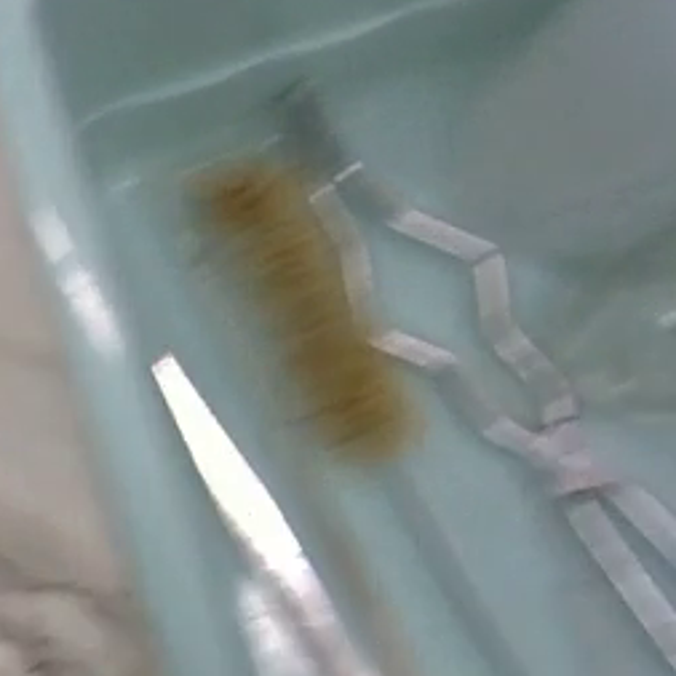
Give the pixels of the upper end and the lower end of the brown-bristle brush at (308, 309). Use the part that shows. (239, 161) and (379, 462)
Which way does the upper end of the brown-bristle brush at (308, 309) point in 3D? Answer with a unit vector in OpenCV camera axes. [-0.38, -0.93, 0.02]
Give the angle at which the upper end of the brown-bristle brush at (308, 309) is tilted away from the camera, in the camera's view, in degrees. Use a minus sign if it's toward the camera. 3
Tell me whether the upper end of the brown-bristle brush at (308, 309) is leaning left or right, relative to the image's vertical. Left
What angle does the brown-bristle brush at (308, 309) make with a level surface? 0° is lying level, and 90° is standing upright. 3°
